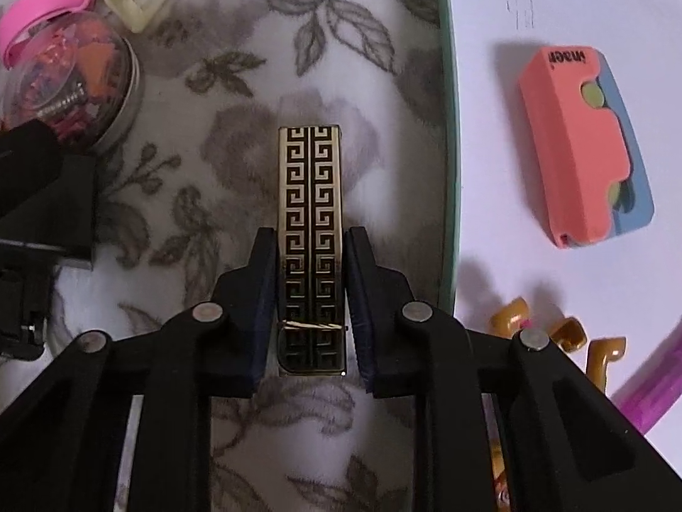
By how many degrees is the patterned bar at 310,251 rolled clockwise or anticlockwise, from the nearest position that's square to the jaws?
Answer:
Anticlockwise by 1 degree
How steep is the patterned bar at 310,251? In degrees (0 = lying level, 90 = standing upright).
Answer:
0 degrees
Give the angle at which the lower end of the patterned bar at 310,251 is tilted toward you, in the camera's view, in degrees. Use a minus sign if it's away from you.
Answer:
5
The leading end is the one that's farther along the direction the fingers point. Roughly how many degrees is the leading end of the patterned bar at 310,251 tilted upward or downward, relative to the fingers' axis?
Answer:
Upward by 54 degrees
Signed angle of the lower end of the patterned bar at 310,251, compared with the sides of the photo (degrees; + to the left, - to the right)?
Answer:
-1
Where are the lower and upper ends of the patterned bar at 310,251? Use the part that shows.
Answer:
312,376 and 307,125
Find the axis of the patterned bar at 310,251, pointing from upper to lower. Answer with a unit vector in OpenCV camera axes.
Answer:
(0.04, 1.00, -0.06)
